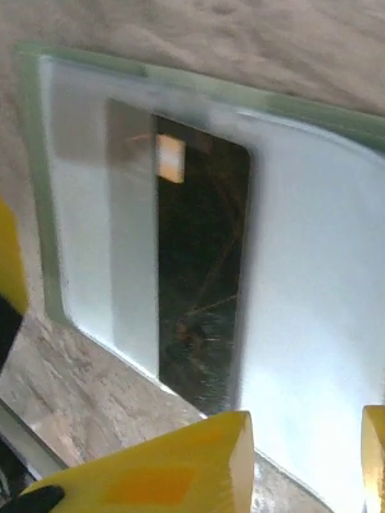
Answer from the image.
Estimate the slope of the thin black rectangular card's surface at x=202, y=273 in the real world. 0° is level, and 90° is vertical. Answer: 0 deg
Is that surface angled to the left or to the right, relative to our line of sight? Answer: left
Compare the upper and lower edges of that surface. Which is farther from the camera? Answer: lower
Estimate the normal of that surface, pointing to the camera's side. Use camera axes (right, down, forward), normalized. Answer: x=-0.74, y=0.28, z=-0.61
